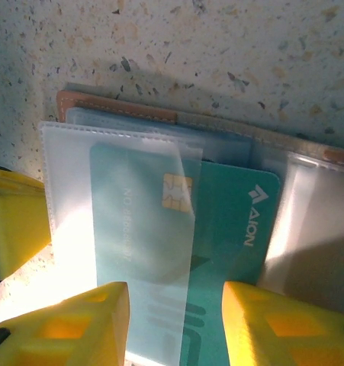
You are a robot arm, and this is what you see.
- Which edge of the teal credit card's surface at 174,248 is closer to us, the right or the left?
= right
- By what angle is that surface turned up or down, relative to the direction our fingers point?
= up by 6°
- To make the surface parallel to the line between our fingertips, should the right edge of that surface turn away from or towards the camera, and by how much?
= turn it away from the camera by 29°
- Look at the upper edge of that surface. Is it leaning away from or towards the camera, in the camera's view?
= towards
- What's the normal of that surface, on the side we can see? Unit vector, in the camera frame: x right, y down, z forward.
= x=-0.49, y=0.30, z=-0.82
